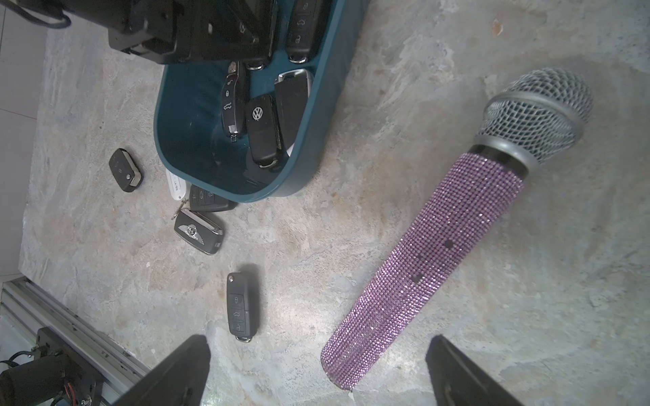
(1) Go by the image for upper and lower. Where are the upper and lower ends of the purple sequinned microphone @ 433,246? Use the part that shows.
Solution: 568,71 and 330,379
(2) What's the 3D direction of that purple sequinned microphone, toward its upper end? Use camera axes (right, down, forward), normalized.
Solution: [0.52, -0.83, -0.21]
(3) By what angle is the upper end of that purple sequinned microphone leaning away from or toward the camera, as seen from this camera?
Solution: toward by 9 degrees
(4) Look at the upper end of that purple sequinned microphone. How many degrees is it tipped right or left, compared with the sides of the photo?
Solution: right by 38 degrees
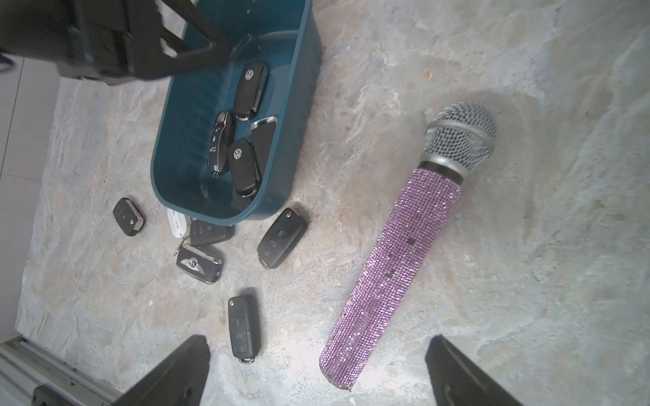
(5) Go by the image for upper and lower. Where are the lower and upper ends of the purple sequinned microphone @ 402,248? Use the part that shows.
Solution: 331,383 and 477,104
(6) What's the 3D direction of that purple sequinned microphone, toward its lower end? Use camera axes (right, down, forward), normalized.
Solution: [-0.44, 0.89, 0.09]
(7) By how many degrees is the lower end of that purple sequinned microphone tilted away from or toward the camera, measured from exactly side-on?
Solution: away by 7 degrees
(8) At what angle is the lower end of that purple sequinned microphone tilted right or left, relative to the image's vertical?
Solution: left by 28 degrees
